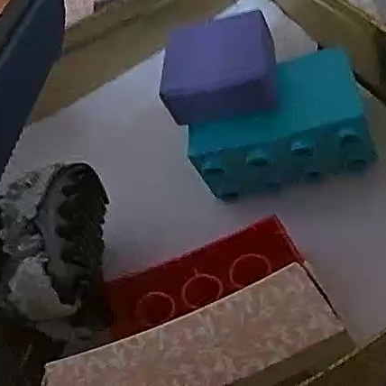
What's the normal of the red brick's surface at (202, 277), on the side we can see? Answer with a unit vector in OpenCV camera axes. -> x=-0.31, y=-0.45, z=-0.84
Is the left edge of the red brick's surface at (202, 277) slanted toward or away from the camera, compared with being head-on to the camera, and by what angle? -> Away by 19°.
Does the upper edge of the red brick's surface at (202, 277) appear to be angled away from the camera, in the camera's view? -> Yep.
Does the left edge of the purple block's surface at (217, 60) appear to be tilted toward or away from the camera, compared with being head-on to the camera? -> Away.
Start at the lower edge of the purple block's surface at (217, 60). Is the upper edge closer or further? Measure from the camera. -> Further.
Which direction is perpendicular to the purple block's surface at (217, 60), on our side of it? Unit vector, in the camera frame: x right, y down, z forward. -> x=-0.34, y=-0.50, z=-0.80
